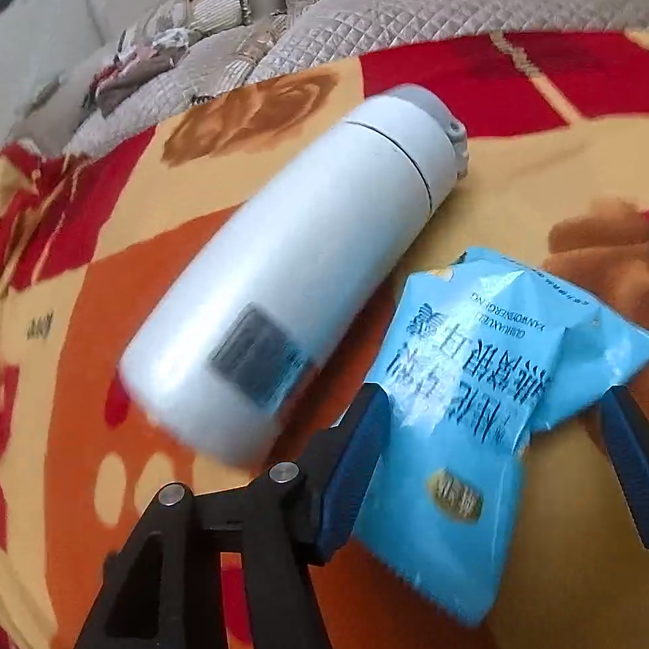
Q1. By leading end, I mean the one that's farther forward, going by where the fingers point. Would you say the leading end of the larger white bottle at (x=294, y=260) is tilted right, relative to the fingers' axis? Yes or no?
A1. Yes.

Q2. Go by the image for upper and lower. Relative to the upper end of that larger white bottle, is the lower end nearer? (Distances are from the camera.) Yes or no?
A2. Yes.

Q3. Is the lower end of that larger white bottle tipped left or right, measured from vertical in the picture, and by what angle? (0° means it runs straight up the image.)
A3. 39 deg left.

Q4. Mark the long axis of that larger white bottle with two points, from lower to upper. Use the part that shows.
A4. (x=172, y=436) and (x=444, y=104)

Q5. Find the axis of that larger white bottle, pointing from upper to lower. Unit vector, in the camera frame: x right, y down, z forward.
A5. x=-0.58, y=0.78, z=-0.24

